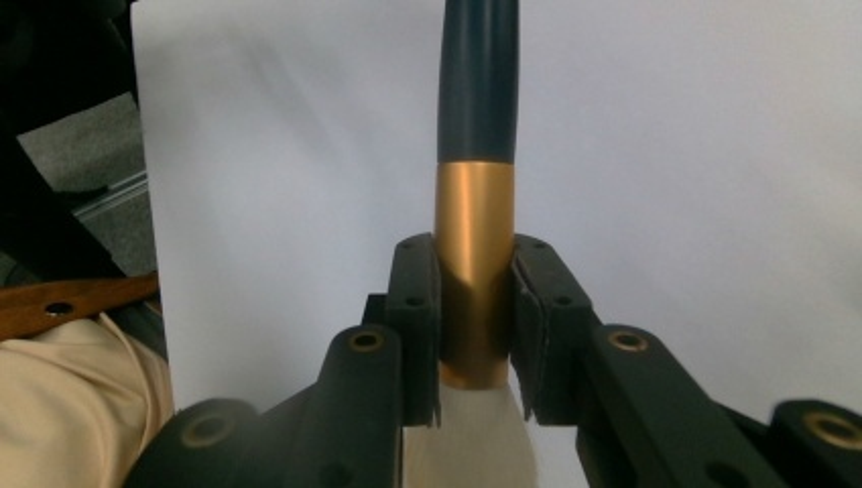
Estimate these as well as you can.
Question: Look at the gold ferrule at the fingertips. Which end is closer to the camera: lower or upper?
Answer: the upper end

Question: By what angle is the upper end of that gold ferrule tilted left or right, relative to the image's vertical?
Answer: 1° left

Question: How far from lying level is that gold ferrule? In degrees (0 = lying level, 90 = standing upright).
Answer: 49°

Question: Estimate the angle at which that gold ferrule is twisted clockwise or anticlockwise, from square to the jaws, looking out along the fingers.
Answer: 3° anticlockwise

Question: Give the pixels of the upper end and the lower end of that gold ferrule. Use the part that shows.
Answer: 473,161 and 476,389

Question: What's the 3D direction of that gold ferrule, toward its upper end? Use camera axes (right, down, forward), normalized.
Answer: [-0.04, -0.95, -0.30]

